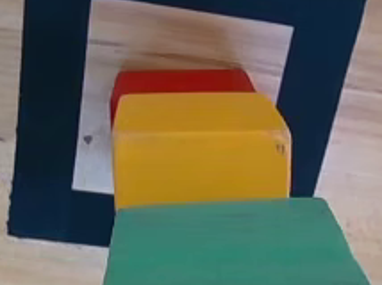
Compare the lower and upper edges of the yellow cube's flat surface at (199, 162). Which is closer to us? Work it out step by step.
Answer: Normal (right, down, forward): (0.05, 0.23, -0.97)
Result: the upper edge
